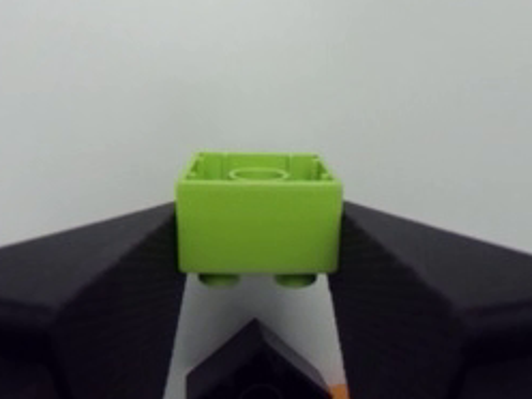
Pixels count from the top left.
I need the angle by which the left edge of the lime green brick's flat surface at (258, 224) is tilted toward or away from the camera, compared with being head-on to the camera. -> 2 degrees toward the camera
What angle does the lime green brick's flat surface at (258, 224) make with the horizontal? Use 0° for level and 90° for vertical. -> 10 degrees
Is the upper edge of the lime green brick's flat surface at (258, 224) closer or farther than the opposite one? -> closer
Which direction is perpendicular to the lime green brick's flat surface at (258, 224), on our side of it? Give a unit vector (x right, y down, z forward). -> (0.05, 0.31, -0.95)
